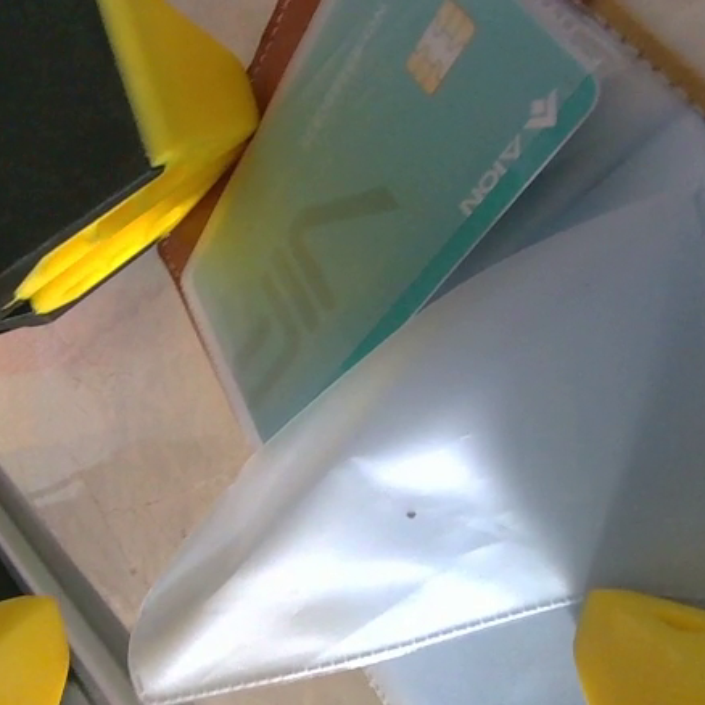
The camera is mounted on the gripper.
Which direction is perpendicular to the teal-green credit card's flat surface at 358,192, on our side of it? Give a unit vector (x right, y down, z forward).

x=-0.68, y=0.03, z=-0.73

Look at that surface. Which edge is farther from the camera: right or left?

the left edge

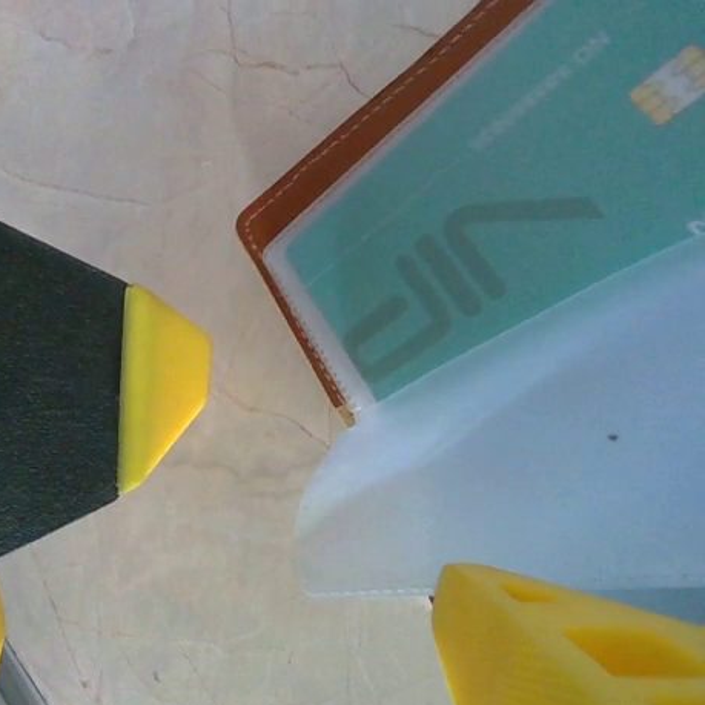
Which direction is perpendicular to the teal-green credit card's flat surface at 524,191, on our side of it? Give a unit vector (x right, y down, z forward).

x=-0.34, y=-0.03, z=-0.94

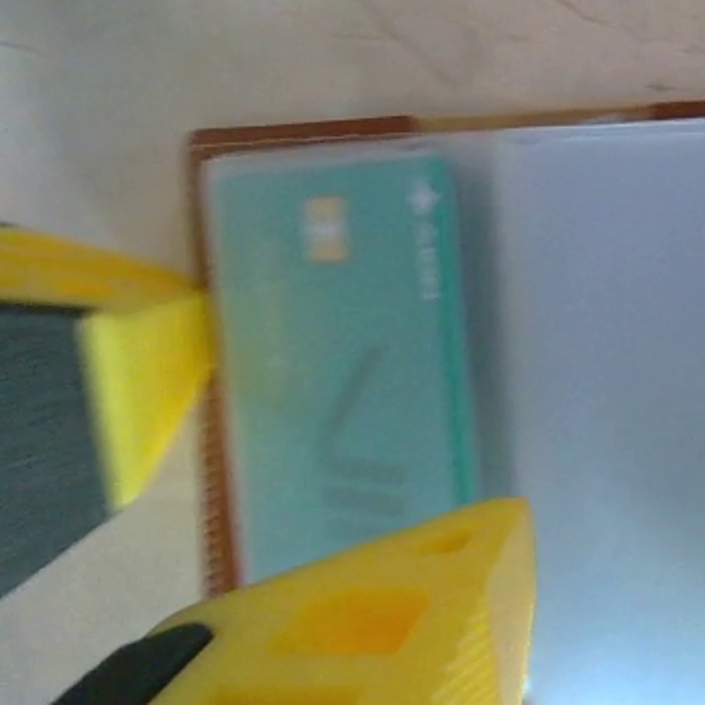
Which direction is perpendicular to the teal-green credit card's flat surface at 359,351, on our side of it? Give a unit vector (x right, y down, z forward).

x=-0.69, y=0.20, z=-0.70

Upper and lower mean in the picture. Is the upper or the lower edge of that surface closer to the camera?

the upper edge

